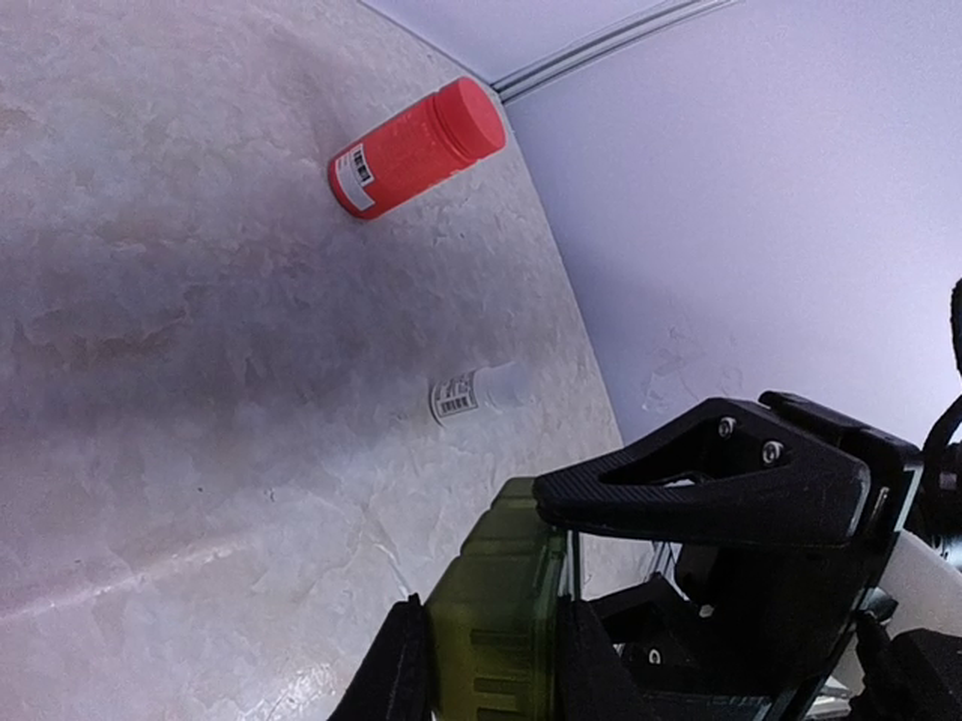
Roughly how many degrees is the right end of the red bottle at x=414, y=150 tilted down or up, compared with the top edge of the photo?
31° up
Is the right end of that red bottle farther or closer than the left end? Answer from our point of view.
Closer
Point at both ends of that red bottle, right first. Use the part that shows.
x=494, y=106 and x=337, y=199
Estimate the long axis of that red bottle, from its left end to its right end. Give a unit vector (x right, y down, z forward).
(0.84, -0.30, -0.45)
